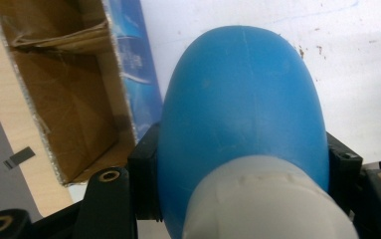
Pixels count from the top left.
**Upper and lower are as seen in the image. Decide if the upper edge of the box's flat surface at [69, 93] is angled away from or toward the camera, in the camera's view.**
Away from the camera.

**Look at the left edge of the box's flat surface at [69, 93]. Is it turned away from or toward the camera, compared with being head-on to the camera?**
Toward the camera.

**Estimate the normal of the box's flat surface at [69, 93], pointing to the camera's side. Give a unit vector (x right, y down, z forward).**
[0.98, -0.17, -0.12]

